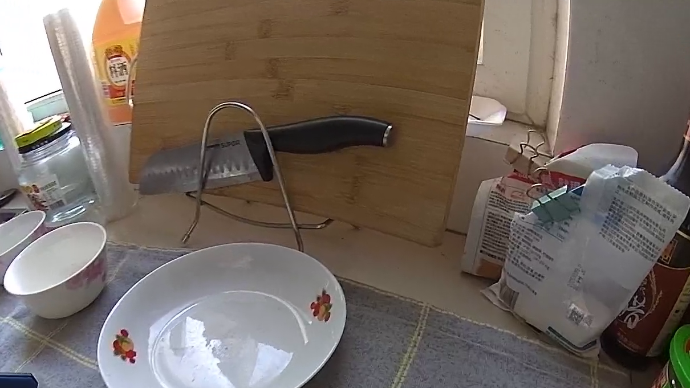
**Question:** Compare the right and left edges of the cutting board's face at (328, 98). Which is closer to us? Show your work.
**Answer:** Normal (right, down, forward): x=-0.43, y=0.03, z=-0.90
Result: right

